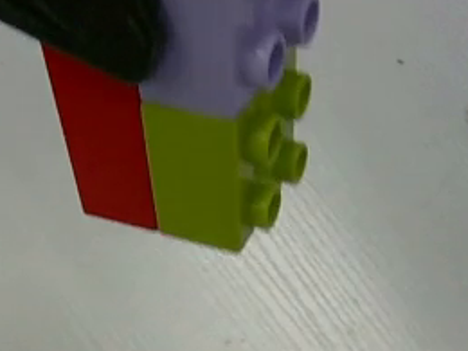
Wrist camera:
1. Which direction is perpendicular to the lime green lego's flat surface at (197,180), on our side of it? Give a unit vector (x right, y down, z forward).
(-0.38, 0.54, -0.76)
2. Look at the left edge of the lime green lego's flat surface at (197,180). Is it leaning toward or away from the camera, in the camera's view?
away
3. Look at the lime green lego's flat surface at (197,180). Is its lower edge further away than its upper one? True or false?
true
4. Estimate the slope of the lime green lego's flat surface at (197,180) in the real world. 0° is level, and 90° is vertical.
65 degrees
